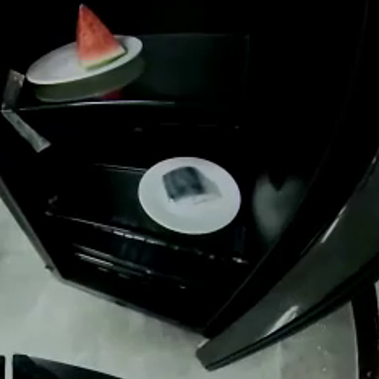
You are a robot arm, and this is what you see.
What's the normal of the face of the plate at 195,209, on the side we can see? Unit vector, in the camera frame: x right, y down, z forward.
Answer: x=0.04, y=-0.59, z=-0.80
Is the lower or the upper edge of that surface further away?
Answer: the upper edge
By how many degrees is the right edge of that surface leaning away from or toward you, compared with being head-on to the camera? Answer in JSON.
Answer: {"direction": "away", "degrees": 5}
